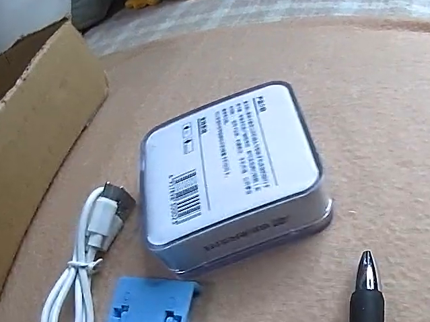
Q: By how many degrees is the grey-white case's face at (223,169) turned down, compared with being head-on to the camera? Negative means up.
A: -42
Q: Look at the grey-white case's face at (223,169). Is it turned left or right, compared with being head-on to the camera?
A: left
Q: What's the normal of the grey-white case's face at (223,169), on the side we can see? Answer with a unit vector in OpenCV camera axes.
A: [-0.36, -0.64, -0.68]
